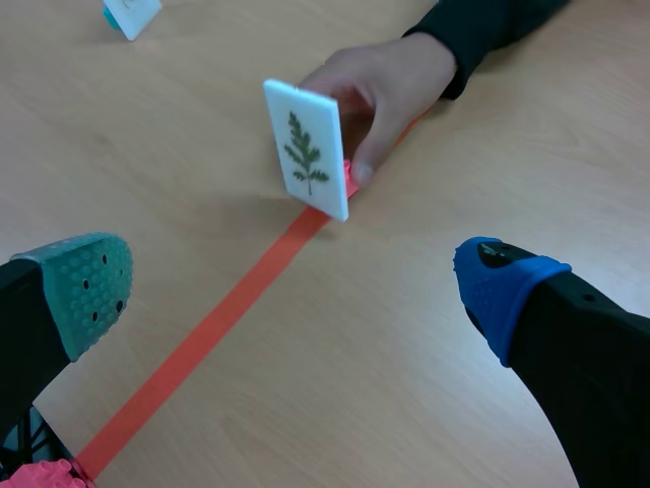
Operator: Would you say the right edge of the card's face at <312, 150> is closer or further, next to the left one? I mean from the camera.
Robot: Closer.
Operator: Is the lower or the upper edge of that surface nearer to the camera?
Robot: Upper.
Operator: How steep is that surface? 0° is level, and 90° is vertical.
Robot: 76 degrees.
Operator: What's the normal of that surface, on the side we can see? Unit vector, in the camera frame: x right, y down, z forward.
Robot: [-0.58, 0.64, -0.50]
